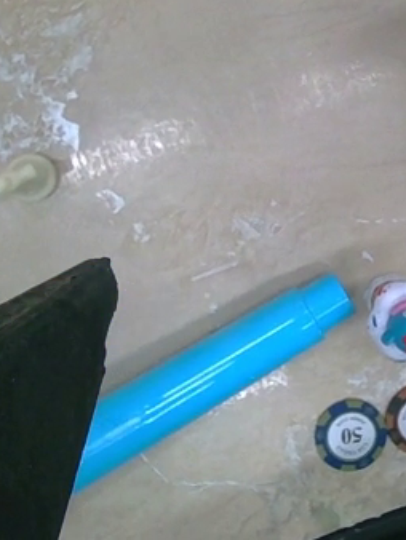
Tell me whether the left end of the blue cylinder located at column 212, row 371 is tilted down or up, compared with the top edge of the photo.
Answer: Down.
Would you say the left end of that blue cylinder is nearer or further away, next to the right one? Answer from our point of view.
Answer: Further away.
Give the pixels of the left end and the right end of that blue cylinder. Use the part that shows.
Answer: column 61, row 464 and column 345, row 290
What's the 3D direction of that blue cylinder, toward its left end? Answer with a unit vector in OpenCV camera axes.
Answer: x=-0.86, y=0.50, z=0.11
